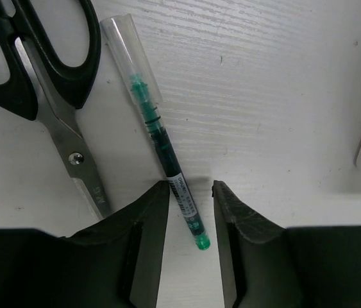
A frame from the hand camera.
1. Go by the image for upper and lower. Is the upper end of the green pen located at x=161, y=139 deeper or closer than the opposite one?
closer
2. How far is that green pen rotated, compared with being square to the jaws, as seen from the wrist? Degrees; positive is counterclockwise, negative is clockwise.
19
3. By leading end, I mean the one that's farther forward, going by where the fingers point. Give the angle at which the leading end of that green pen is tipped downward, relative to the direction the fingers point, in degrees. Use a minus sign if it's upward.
-61
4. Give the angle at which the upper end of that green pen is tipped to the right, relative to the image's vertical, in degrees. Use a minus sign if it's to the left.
-21
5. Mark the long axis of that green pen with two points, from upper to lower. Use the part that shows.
x=115, y=16 and x=203, y=250
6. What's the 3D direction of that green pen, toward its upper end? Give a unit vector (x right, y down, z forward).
x=-0.32, y=-0.89, z=-0.32
